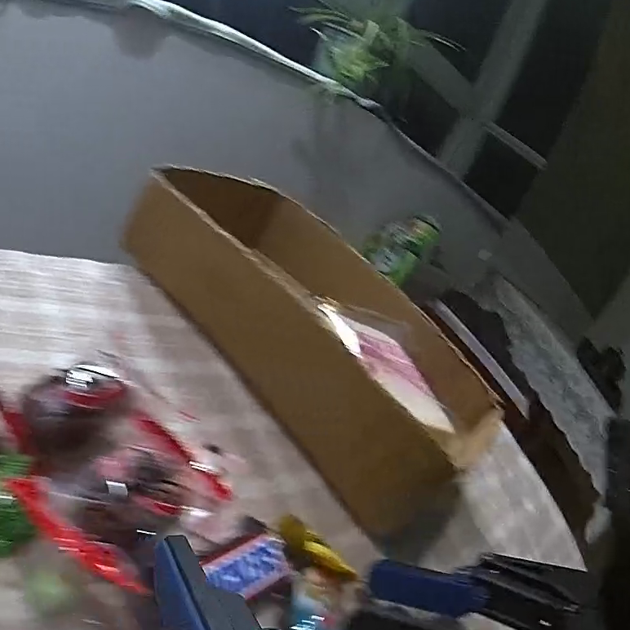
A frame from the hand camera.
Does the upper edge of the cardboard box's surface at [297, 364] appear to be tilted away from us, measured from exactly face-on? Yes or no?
no
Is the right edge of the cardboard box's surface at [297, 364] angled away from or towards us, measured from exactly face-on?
towards
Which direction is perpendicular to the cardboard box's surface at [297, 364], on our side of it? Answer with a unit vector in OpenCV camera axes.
x=-0.53, y=0.19, z=-0.83
